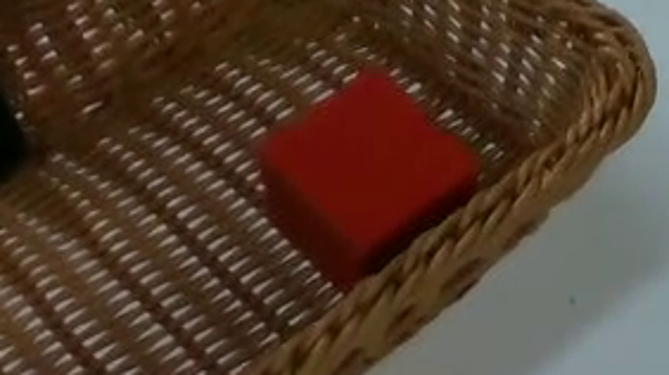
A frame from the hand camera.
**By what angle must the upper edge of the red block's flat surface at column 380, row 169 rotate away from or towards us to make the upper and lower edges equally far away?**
Turn it 41° towards us

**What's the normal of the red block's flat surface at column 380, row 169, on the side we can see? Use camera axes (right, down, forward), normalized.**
[-0.20, -0.64, -0.74]

